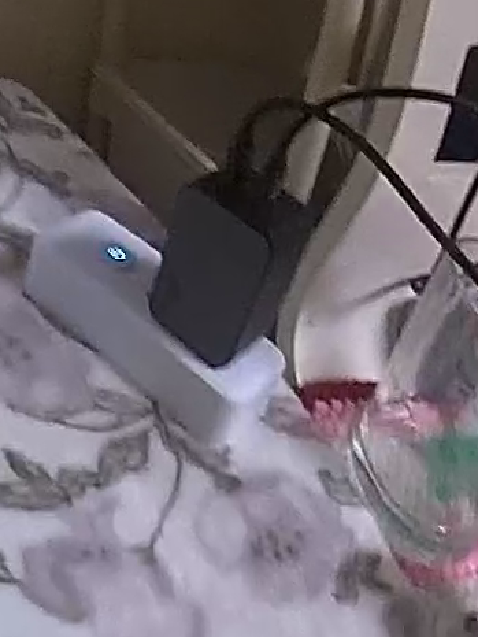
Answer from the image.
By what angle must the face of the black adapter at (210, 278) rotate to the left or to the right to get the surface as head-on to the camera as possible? Turn it right by 33°.
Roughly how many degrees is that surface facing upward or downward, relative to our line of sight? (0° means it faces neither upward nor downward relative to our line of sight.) Down by 27°.
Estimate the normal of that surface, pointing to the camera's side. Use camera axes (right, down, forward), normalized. [-0.49, 0.41, -0.77]
